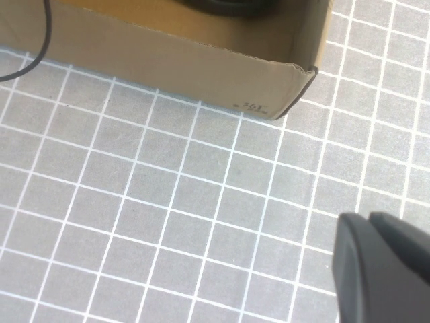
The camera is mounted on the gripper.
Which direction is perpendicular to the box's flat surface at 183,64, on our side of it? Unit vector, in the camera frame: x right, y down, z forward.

(-0.23, 0.95, -0.21)

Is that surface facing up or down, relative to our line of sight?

Down

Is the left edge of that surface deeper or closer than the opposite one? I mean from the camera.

Deeper

